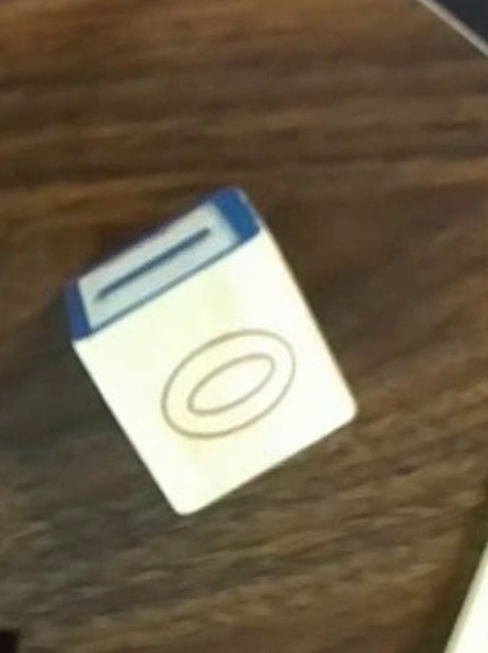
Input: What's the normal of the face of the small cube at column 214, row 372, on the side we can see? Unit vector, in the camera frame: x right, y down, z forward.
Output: [0.18, 0.28, -0.94]
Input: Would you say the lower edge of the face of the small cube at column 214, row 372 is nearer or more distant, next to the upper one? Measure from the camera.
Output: More distant
